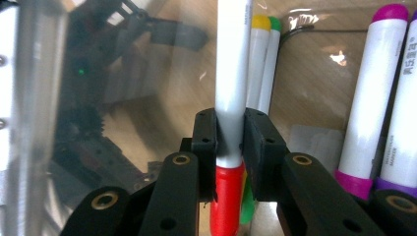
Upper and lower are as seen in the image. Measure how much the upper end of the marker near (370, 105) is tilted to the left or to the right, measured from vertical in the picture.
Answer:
13 degrees to the right
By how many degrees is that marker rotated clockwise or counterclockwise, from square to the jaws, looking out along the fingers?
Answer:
9 degrees clockwise
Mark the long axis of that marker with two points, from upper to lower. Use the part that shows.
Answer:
(393, 3) and (350, 194)
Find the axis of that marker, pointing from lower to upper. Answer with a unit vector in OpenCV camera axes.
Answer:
(0.16, -0.98, -0.08)
